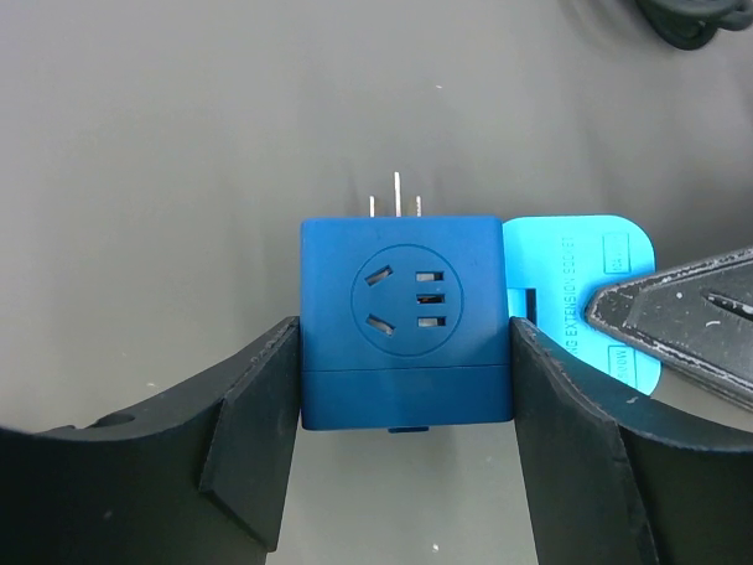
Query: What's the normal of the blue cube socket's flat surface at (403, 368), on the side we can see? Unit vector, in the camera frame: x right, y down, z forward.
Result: (0.00, -0.13, -0.99)
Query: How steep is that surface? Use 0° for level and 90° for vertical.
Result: 2°.
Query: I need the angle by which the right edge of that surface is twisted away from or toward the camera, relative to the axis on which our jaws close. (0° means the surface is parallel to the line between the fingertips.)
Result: Away from the camera by 4°.
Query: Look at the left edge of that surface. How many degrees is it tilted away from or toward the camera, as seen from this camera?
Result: Toward the camera by 3°.
